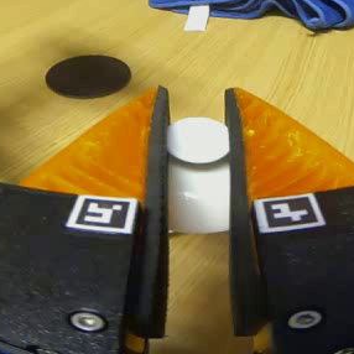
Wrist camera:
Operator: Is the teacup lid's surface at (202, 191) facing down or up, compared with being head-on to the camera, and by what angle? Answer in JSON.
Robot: {"direction": "up", "degrees": 32}
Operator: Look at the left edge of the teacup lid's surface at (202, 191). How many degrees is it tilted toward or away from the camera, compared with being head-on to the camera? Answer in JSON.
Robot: {"direction": "away", "degrees": 7}
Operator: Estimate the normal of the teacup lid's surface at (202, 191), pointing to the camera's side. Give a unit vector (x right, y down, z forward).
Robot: x=-0.13, y=-0.57, z=-0.81
